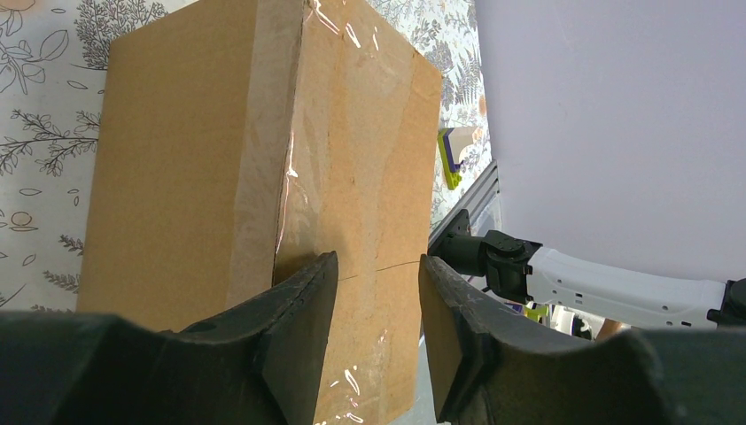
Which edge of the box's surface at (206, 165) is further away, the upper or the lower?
upper
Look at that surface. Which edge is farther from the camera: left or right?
left
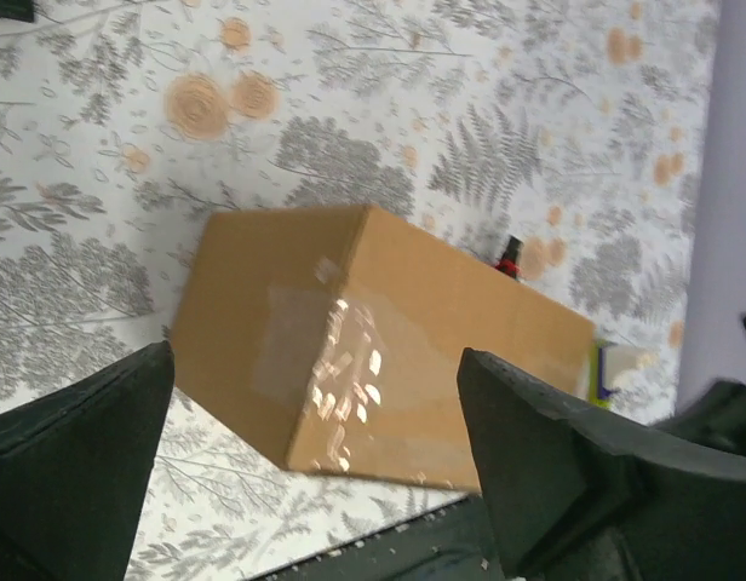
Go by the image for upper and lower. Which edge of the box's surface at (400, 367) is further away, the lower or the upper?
lower
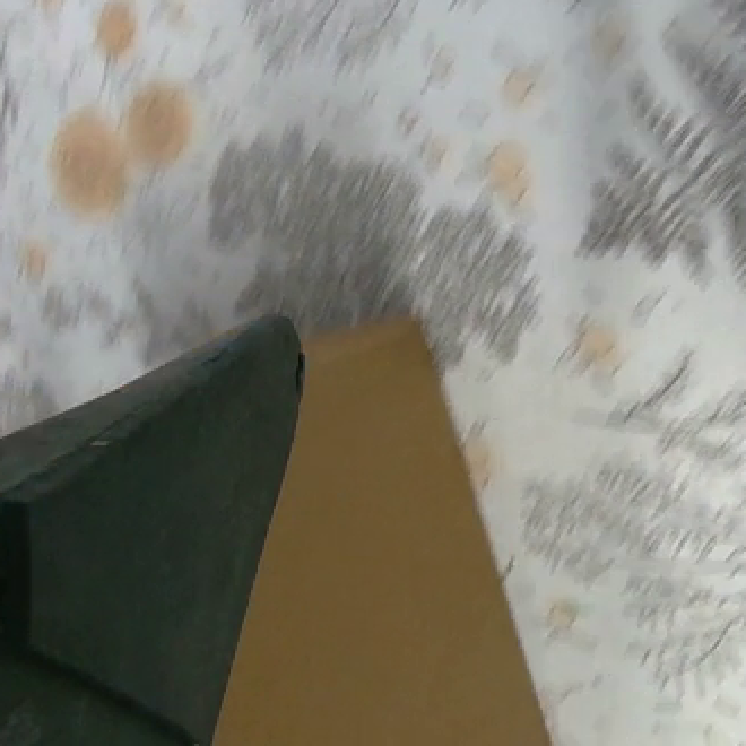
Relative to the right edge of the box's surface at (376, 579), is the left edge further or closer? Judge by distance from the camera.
closer
